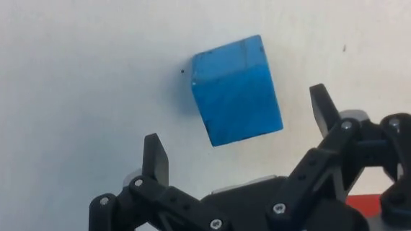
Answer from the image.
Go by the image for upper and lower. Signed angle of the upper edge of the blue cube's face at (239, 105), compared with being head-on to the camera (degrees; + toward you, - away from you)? 27
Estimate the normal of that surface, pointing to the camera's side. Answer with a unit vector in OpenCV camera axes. (-0.02, 0.48, -0.88)
